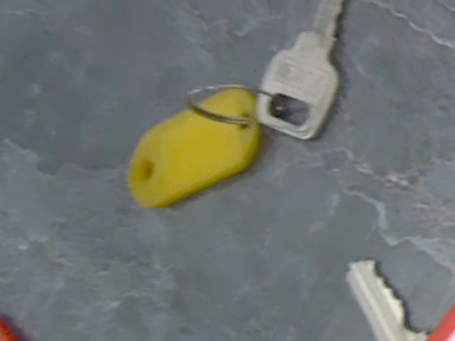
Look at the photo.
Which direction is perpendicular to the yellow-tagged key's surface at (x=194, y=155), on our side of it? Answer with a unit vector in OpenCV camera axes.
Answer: x=-0.85, y=-0.17, z=-0.49
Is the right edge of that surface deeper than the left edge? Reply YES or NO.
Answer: NO
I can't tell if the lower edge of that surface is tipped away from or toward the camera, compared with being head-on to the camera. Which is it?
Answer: Toward
